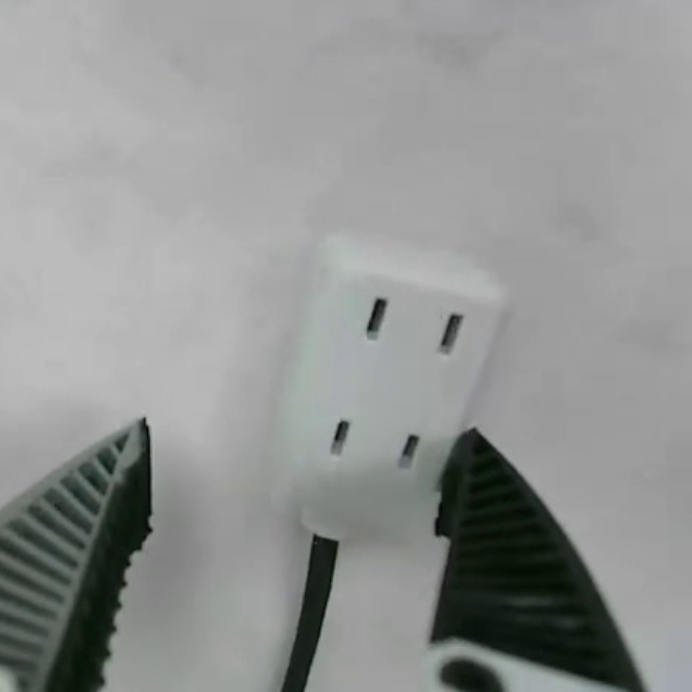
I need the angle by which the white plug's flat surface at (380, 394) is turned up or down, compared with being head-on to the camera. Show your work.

Normal (right, down, forward): (0.08, 0.32, -0.94)
Result: 23° down.

